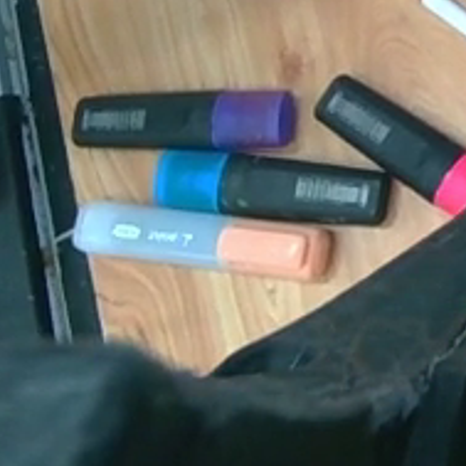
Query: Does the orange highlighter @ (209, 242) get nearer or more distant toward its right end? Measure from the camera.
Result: nearer
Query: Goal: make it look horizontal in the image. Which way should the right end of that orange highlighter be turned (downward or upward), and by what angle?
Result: turn it 8 degrees upward
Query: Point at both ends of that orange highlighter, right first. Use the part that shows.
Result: (331, 258) and (76, 224)
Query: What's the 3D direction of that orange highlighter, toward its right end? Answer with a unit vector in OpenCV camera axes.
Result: x=0.83, y=0.14, z=-0.53
